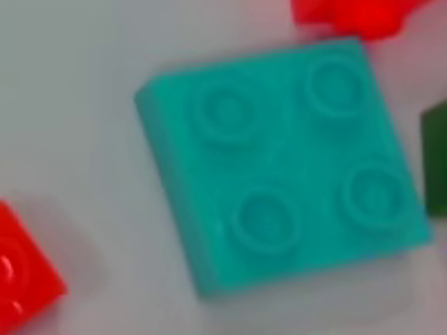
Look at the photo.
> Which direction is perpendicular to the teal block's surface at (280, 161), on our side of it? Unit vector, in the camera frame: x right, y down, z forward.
(0.31, -0.18, -0.93)
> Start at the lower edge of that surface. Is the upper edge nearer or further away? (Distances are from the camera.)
further away
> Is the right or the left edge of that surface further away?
the right edge
